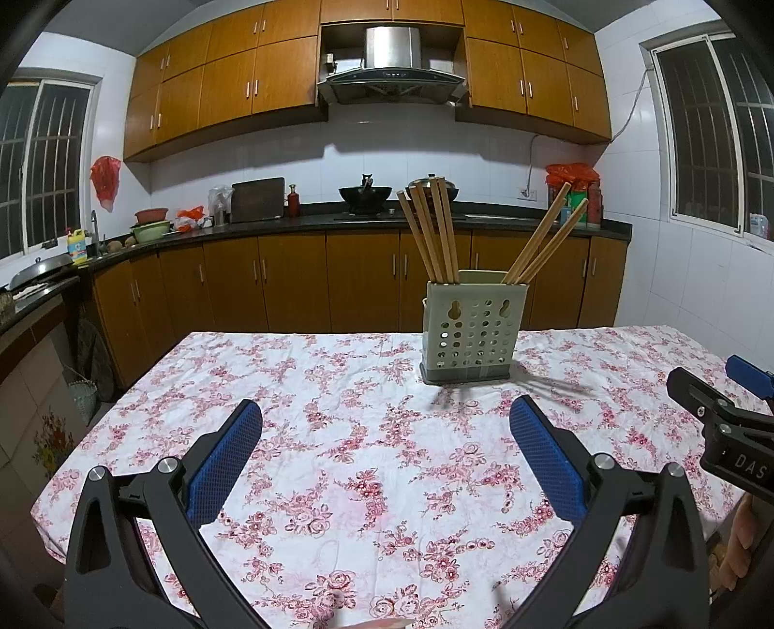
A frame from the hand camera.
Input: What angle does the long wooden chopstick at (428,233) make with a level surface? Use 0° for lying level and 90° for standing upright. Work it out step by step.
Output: Ends: upper (415,185); lower (439,282)
Axis, lower to upper (right, down, forward): (-0.28, -0.70, -0.66)
Up: (0.00, -0.93, -0.38)
Result: 63 deg.
